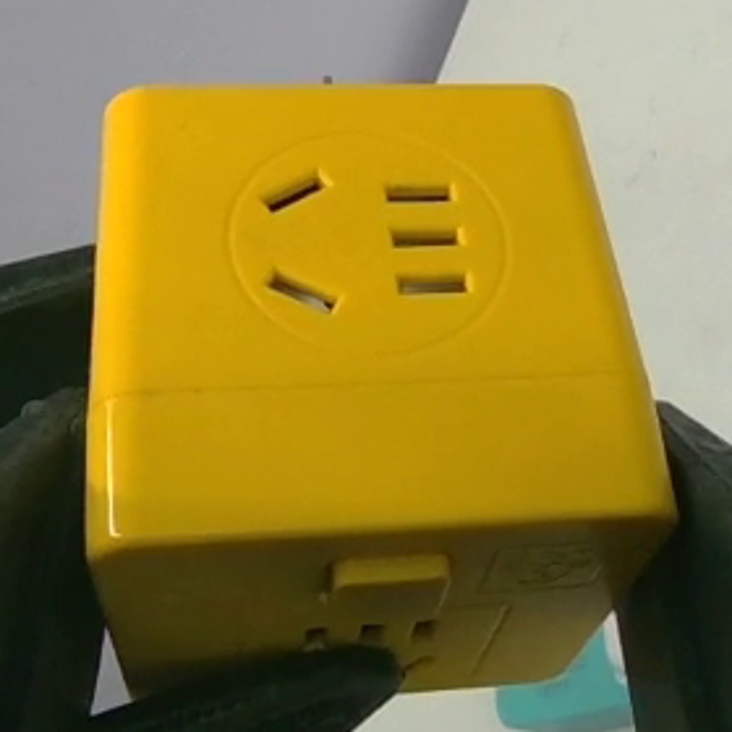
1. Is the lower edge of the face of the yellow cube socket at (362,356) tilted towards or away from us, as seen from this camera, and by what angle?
towards us by 29 degrees
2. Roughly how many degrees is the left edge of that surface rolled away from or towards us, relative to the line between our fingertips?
towards us by 4 degrees
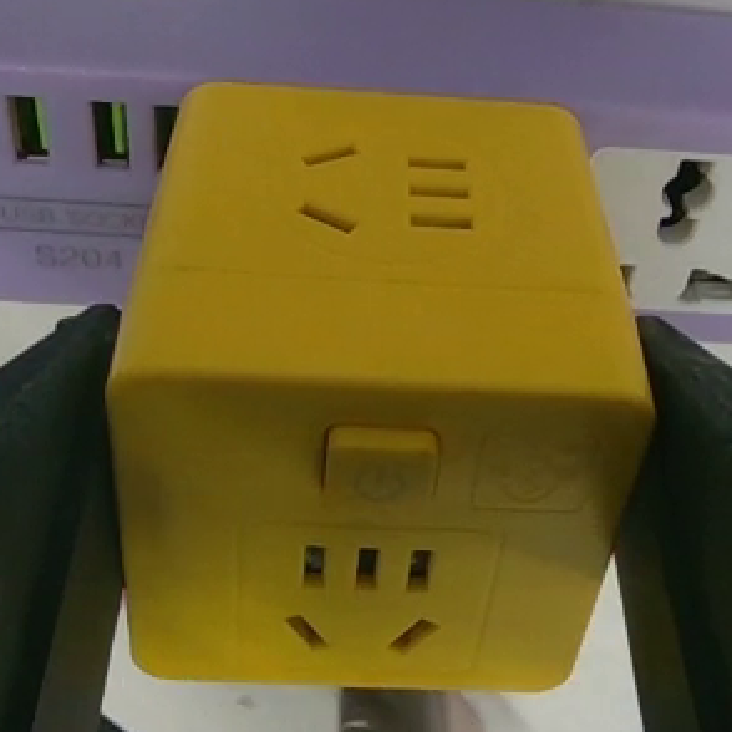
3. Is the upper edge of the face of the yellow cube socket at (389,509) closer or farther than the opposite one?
closer
